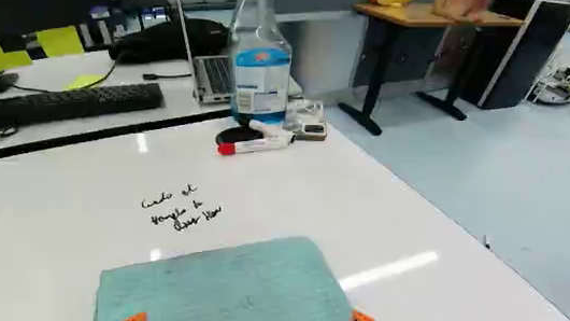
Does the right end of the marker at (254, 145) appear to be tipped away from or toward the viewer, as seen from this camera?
Away from the viewer

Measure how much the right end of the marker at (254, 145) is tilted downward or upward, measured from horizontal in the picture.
Upward by 7°

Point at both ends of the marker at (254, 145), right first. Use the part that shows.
(292, 141) and (217, 150)

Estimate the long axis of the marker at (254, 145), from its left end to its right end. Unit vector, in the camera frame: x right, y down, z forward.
(0.95, -0.10, 0.30)

